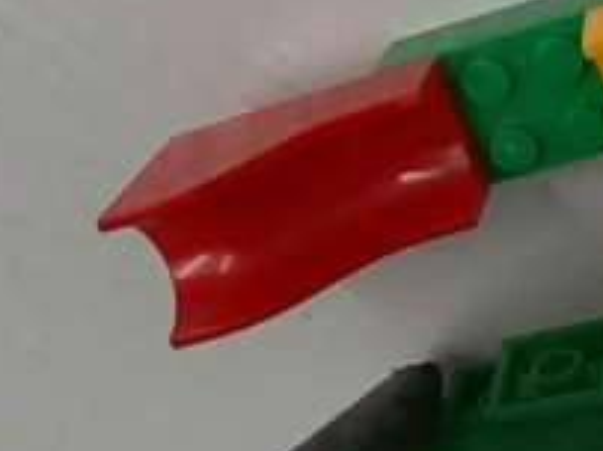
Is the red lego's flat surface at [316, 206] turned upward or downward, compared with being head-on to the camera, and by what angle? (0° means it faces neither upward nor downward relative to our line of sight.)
9° down

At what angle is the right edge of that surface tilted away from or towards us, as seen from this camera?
5° towards

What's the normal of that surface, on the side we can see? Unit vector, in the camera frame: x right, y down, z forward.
[-0.10, 0.17, -0.98]

